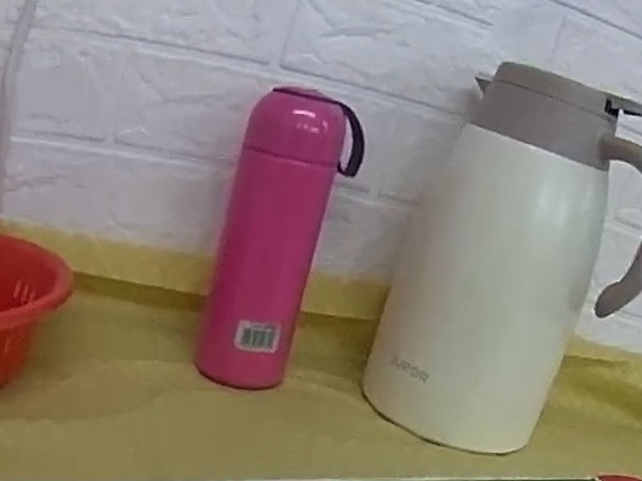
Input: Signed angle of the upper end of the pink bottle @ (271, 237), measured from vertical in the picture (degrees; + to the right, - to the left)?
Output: 15
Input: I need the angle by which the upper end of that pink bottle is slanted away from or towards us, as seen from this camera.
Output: towards us by 9 degrees
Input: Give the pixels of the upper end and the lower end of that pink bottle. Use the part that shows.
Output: (313, 91) and (233, 386)
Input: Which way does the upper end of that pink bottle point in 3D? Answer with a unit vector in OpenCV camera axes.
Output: x=0.26, y=-0.95, z=-0.14
